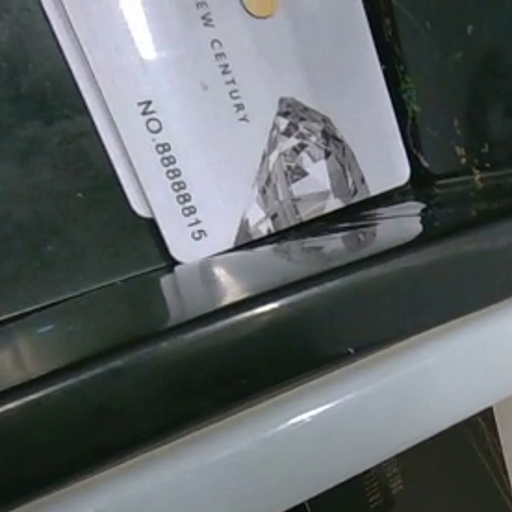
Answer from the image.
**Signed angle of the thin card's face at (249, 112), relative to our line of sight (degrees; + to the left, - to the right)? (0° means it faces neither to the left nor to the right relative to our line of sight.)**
-16

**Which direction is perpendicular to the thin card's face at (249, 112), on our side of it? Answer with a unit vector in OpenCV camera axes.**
x=0.27, y=-0.02, z=-0.96

